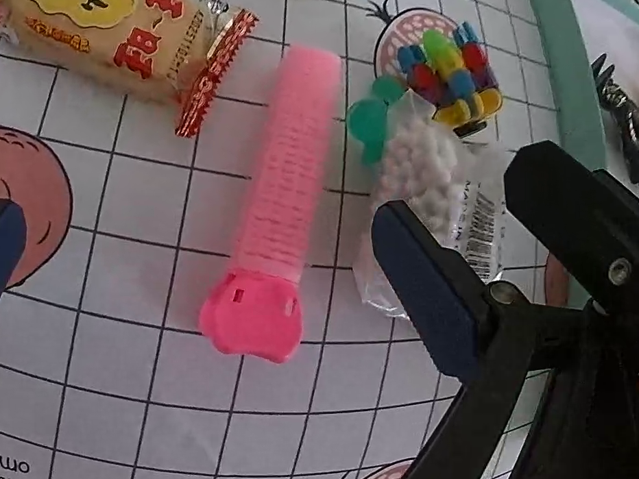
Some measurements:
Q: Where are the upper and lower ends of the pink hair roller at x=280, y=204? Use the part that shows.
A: x=310, y=47 and x=240, y=357
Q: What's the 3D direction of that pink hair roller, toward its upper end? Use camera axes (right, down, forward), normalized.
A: [0.18, -0.97, 0.17]
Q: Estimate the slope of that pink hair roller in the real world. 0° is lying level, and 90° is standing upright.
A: 2°
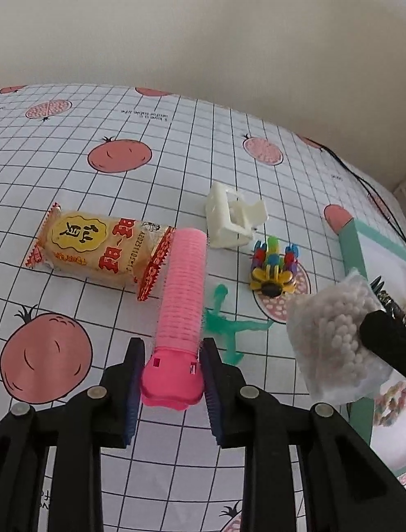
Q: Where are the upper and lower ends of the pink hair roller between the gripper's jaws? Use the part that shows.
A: x=191, y=228 and x=168, y=409
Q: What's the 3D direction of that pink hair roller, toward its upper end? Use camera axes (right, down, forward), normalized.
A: [0.05, -0.74, 0.67]
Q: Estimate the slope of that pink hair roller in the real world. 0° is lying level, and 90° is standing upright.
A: 11°
